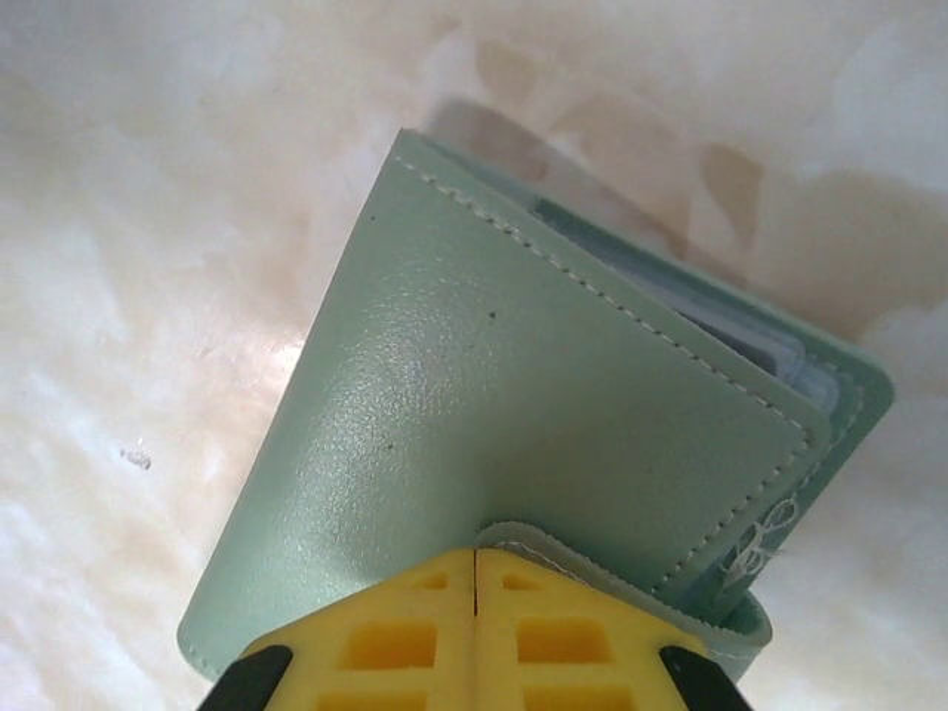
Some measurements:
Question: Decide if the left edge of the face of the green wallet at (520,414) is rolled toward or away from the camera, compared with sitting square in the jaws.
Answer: Away from the camera.

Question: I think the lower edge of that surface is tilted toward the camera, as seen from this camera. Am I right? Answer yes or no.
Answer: No.

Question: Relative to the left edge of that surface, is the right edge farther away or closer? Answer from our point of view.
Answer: Closer.

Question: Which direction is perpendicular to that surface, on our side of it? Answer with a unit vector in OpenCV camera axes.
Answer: (-0.22, 0.21, -0.95)

